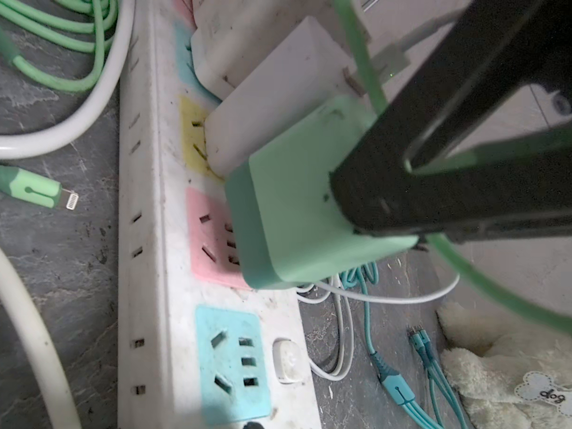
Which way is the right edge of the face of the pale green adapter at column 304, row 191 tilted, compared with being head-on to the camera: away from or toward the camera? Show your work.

Normal (right, down, forward): [-0.44, -0.26, -0.86]
Result: Toward.

